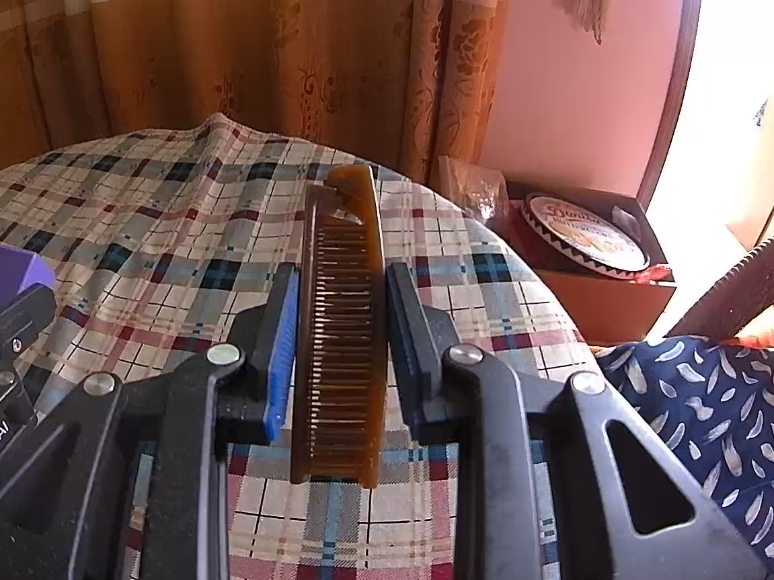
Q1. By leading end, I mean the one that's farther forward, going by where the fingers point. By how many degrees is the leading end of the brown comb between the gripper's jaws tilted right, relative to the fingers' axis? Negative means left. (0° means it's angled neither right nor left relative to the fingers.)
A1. 1

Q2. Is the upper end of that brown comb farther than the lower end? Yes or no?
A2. yes

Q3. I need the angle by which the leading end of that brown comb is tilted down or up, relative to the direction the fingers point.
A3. up by 37 degrees

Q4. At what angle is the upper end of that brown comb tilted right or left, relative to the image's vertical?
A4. right by 1 degree

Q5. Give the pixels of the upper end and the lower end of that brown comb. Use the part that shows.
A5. 345,164 and 339,487

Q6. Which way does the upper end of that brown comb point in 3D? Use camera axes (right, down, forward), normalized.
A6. x=-0.04, y=-0.93, z=0.37

